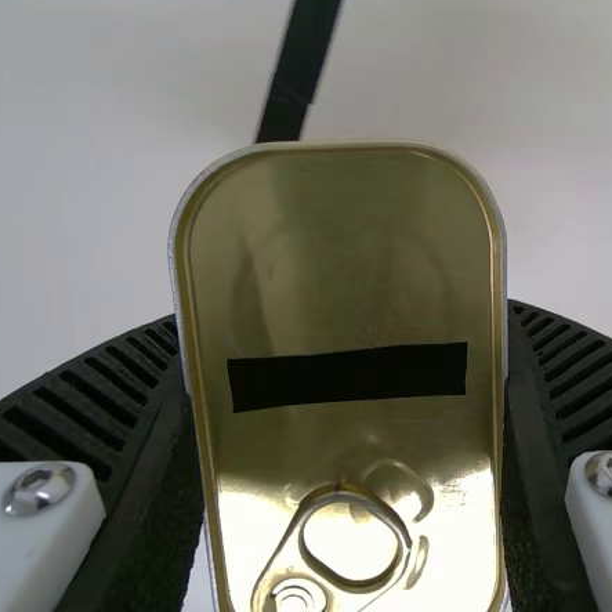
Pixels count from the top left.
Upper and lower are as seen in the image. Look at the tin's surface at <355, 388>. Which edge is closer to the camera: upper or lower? upper
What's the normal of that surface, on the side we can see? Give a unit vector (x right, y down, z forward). [-0.10, 0.14, -0.99]
